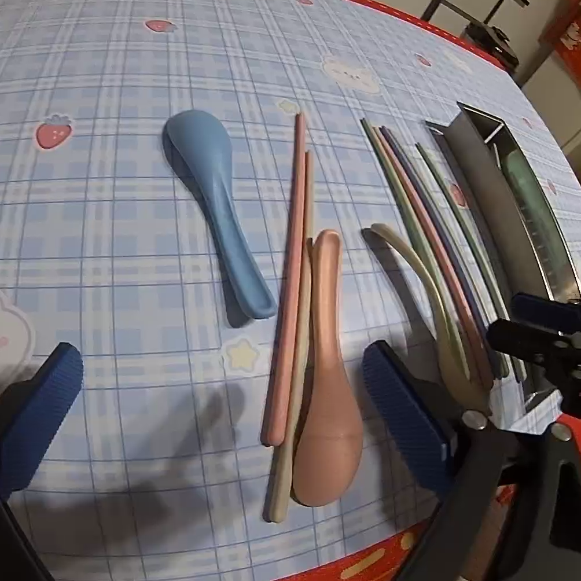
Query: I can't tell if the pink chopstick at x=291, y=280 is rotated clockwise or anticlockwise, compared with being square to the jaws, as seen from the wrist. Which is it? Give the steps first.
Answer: Ends: upper x=301, y=112; lower x=272, y=445
Axis, lower to upper (right, down, forward): [0.08, -0.92, 0.39]
Fingers: [-0.19, -0.37, 0.91]
Result: Clockwise
